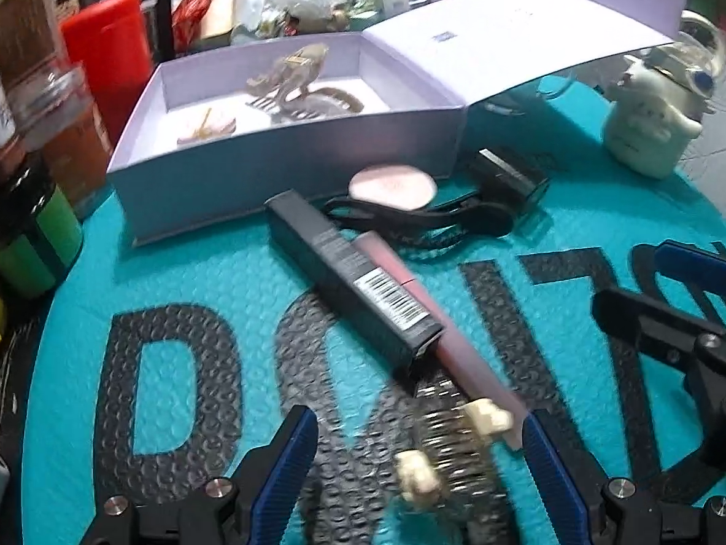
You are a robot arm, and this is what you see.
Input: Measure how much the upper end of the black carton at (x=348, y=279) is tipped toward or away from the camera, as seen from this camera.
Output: Away by 33°.
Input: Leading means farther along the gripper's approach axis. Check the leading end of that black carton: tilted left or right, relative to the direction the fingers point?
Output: Left.
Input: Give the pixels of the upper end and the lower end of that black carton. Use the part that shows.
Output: (x=270, y=198) and (x=428, y=359)
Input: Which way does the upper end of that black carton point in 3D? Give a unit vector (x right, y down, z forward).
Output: x=-0.62, y=-0.61, z=0.49
